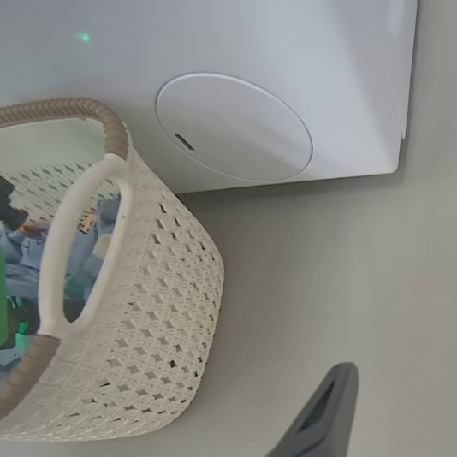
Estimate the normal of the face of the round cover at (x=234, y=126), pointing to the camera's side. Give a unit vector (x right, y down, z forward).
x=-0.19, y=0.87, z=-0.45
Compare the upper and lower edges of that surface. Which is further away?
Lower.
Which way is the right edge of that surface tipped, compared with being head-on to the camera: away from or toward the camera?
Toward.
